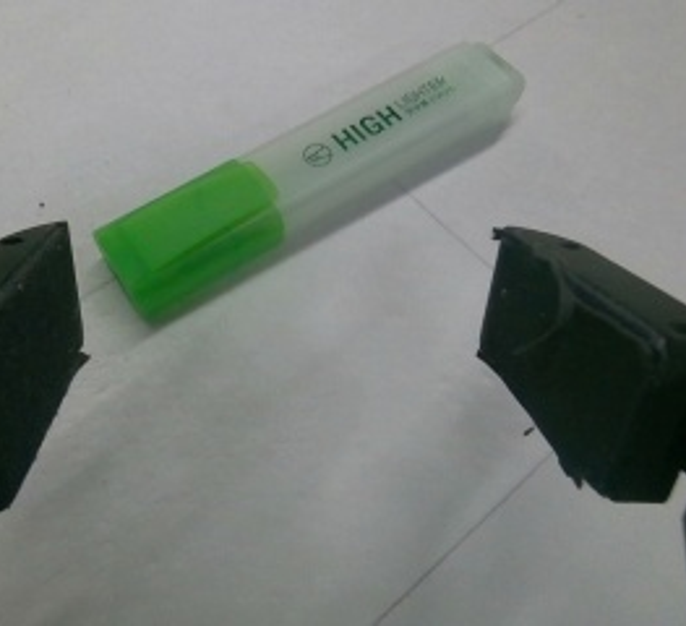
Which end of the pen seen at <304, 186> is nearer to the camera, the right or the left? left
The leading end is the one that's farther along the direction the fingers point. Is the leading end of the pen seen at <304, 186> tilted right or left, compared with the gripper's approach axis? right
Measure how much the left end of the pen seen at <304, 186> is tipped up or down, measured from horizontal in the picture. down by 28°
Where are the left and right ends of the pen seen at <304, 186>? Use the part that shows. <116, 286> and <519, 72>
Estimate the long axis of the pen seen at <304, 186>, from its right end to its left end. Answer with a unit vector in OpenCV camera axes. [-0.78, 0.49, -0.38]
